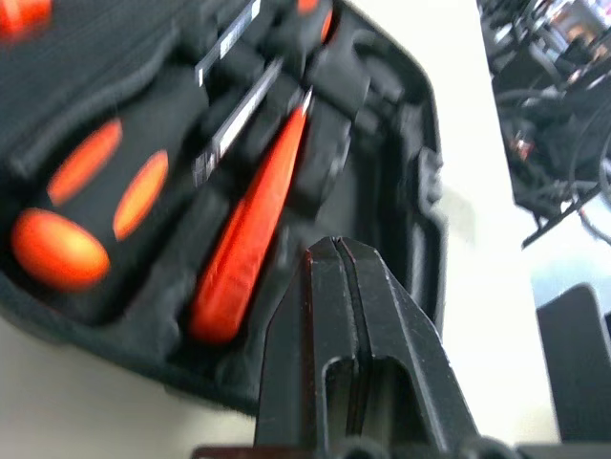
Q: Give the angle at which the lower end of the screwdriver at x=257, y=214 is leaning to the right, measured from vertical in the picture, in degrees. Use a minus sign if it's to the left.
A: -23
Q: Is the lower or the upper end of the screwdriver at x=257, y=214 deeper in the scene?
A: upper
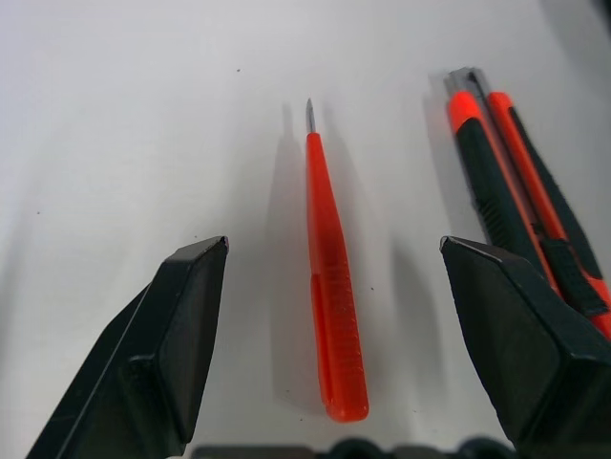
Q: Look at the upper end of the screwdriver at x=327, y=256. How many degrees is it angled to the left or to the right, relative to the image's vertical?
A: left by 7°
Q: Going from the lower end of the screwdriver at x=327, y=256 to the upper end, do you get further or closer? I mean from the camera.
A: further
